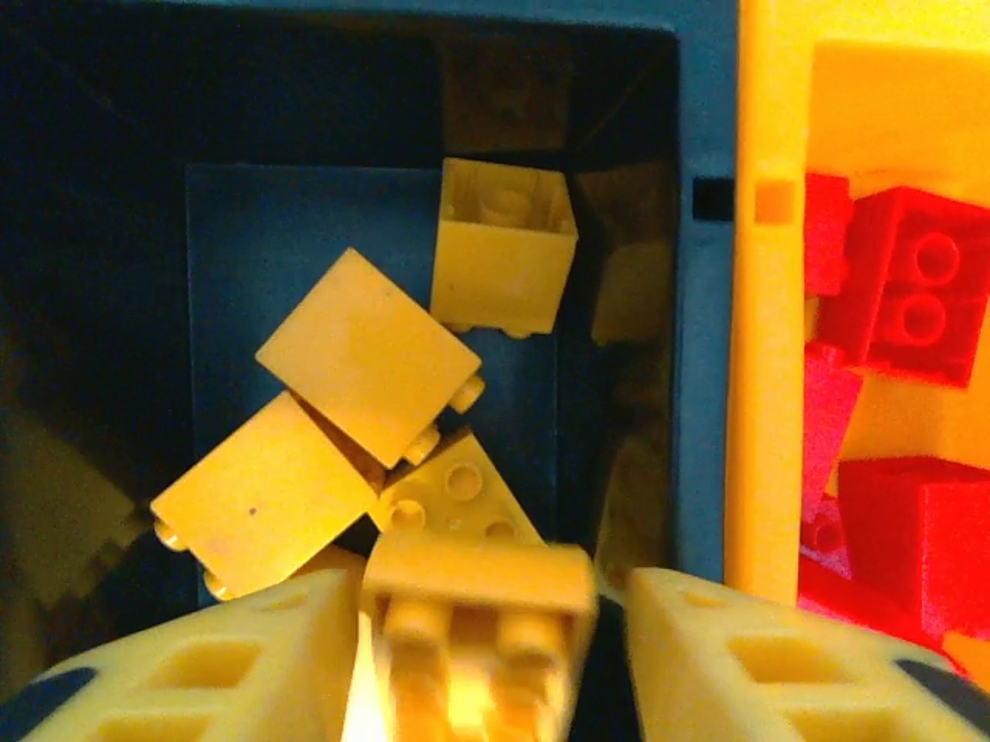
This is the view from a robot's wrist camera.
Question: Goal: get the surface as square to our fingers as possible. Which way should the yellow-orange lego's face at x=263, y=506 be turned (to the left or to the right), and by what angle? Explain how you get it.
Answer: Normal (right, down, forward): (0.11, 0.06, -0.99)
Fingers: (-0.02, -0.44, 0.90)
Result: Turn it left by 6°.

